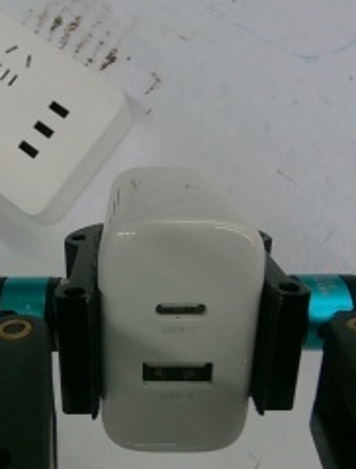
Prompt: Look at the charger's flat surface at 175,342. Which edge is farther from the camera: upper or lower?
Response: The lower edge.

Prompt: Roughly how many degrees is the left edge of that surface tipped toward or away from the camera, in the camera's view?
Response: Toward the camera by 7°.

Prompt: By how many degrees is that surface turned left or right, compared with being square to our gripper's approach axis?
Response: Left by 1°.

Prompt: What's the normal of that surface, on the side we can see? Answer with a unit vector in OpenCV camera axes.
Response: (0.12, 0.31, -0.94)

